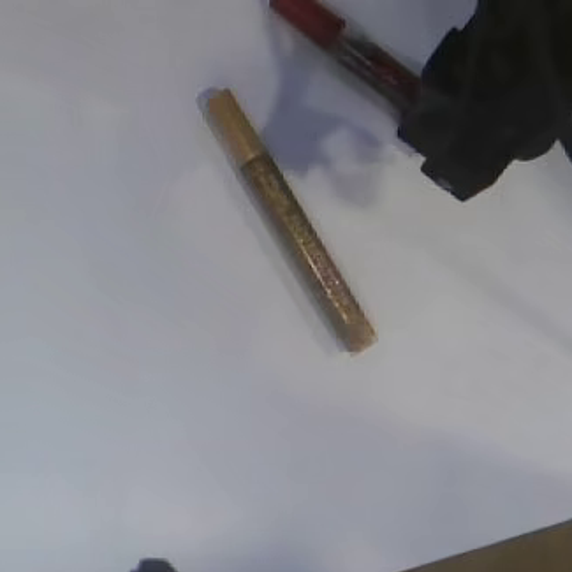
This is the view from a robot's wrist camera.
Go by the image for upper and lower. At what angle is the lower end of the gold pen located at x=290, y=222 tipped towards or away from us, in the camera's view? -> 3 degrees away
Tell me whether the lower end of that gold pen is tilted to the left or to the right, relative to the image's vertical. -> Right
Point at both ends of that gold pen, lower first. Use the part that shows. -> x=366, y=348 and x=214, y=94
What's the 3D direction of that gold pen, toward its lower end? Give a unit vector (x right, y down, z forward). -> x=0.51, y=0.85, z=0.12
